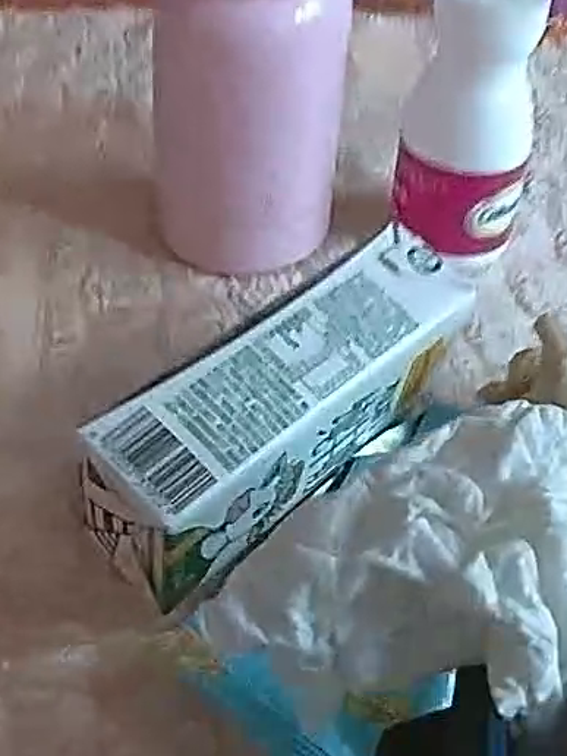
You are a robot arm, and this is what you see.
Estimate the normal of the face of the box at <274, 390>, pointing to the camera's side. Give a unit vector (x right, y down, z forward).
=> x=0.20, y=-0.58, z=-0.79
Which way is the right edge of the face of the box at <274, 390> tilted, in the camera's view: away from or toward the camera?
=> away
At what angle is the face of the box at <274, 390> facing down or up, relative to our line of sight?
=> up by 35 degrees
